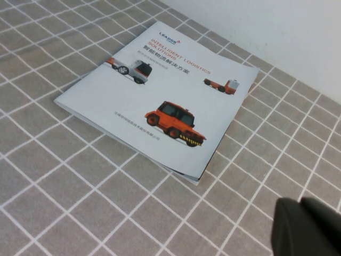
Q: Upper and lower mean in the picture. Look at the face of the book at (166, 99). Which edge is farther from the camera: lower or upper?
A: Upper.
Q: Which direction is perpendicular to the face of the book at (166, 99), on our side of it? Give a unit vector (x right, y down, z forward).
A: [0.25, -0.65, -0.72]
